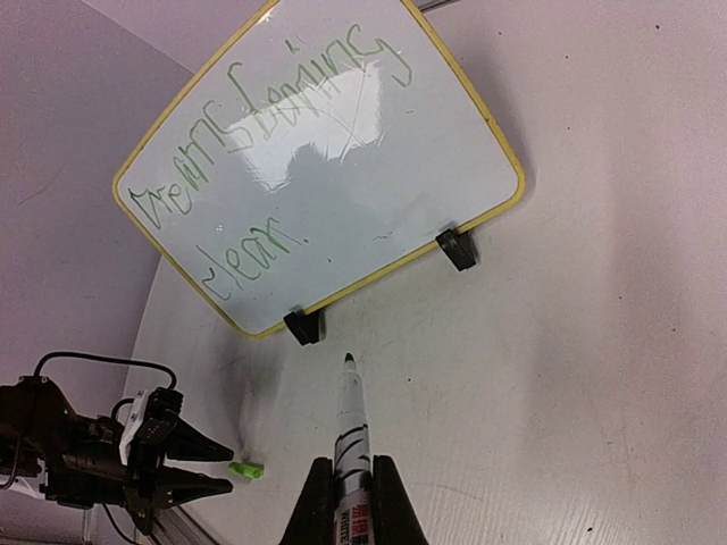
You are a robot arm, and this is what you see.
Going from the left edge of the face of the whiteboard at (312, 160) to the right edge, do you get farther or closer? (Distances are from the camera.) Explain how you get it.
Normal (right, down, forward): x=-0.16, y=0.56, z=-0.81
Result: Closer
